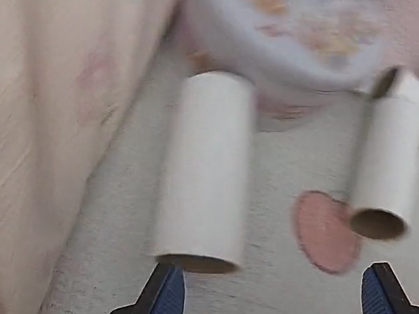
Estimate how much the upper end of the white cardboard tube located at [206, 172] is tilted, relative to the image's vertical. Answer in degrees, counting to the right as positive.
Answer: 7
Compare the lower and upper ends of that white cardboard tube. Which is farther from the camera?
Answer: the upper end
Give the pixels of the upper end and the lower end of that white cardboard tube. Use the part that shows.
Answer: [220, 72] and [195, 272]
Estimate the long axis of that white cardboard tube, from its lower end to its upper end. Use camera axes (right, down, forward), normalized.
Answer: [0.11, -0.90, 0.43]
